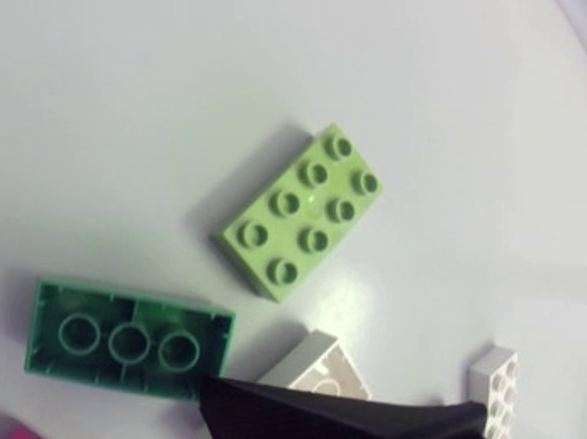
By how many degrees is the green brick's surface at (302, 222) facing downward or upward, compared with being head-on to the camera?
Upward by 4°
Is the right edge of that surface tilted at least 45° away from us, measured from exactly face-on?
No
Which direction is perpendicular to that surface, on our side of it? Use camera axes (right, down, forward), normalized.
(0.43, -0.07, -0.90)
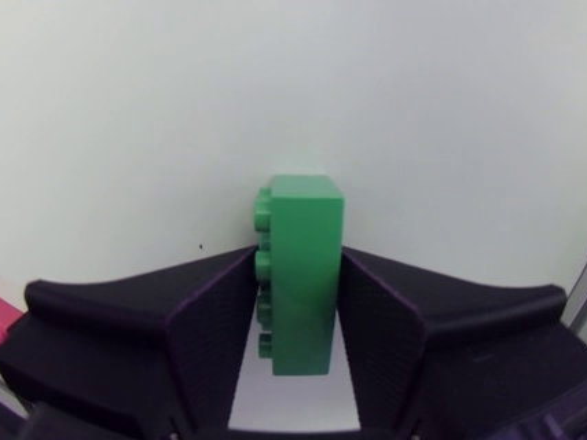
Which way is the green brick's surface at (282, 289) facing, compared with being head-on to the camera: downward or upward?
Downward
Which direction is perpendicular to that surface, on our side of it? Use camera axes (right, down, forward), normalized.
(0.05, 0.24, -0.97)
